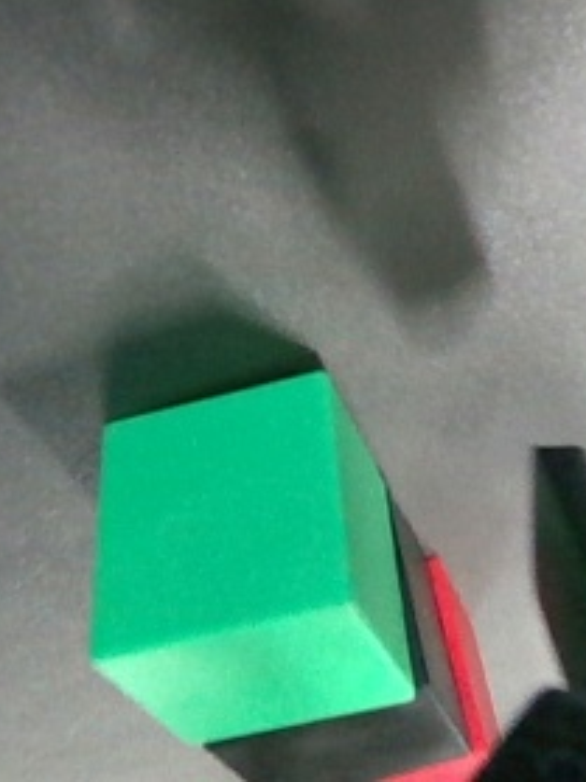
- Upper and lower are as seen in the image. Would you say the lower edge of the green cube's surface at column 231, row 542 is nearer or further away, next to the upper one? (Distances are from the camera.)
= nearer
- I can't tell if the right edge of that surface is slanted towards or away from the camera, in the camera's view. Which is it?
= towards
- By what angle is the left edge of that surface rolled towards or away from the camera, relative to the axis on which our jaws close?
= 14 degrees away
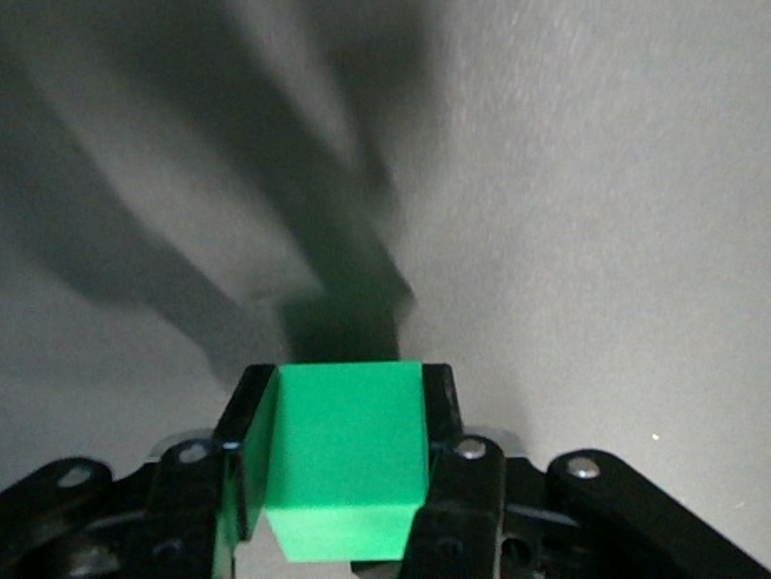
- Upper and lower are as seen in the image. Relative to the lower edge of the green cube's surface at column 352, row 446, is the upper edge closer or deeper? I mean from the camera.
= deeper
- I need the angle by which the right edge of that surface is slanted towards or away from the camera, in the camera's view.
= 8 degrees towards
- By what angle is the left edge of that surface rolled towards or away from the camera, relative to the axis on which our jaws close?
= 3 degrees away
